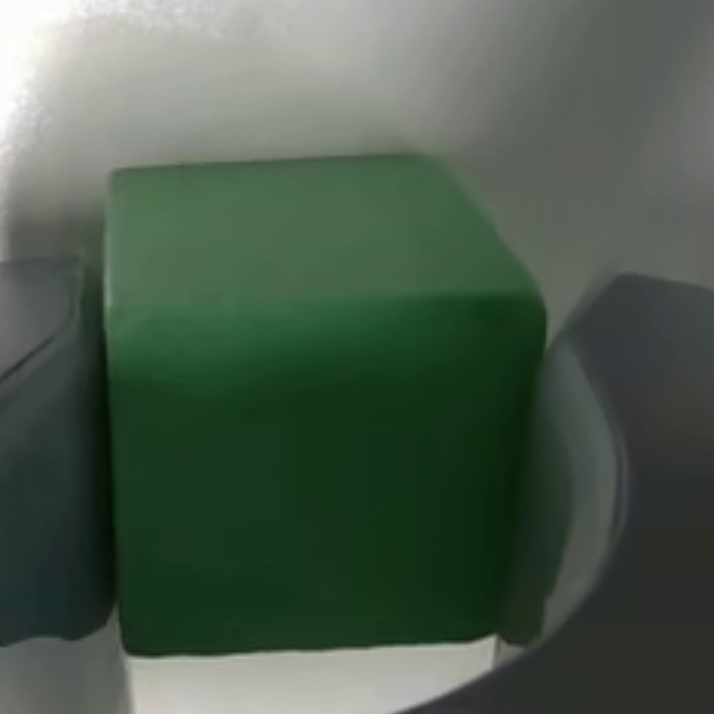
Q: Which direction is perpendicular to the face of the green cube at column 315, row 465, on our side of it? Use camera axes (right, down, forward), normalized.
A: x=0.19, y=0.36, z=-0.91
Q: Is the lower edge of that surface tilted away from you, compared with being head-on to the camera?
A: yes
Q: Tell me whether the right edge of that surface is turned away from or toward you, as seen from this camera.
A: away from me
